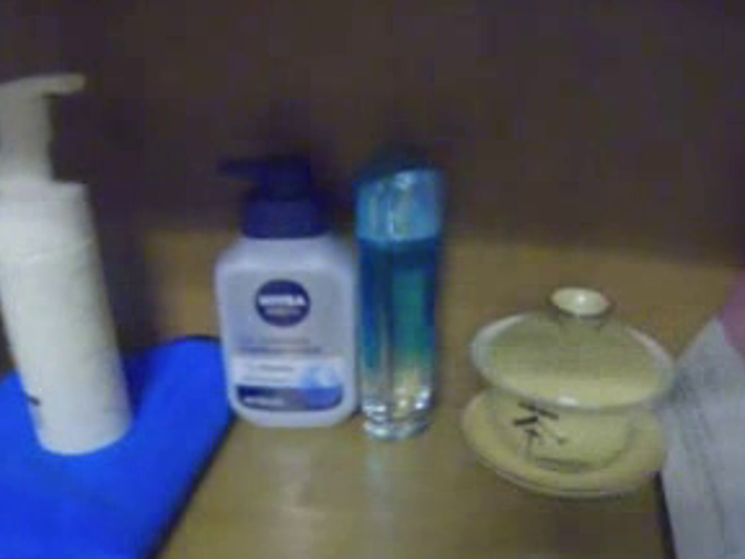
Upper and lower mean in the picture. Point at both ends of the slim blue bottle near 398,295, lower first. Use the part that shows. 396,438 and 399,153
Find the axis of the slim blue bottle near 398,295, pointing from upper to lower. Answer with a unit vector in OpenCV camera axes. (0.01, 0.93, 0.37)
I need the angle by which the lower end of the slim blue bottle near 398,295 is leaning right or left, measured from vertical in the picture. 1° left
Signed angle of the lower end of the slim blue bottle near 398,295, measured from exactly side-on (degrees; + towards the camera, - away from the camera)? -24
